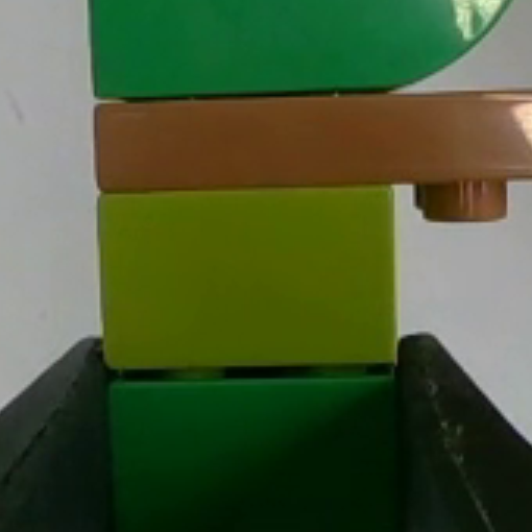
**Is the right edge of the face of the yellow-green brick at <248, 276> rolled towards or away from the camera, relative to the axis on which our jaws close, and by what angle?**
away by 1°

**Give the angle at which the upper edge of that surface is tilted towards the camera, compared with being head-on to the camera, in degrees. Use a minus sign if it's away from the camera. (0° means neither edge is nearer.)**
10

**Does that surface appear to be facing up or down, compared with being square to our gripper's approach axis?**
up

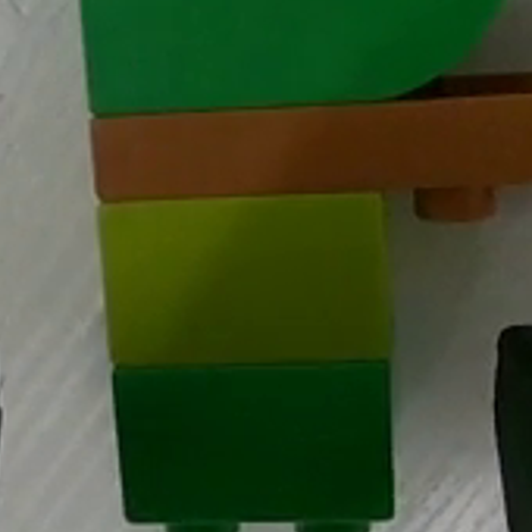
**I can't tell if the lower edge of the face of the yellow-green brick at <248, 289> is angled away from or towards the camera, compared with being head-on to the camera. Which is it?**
away

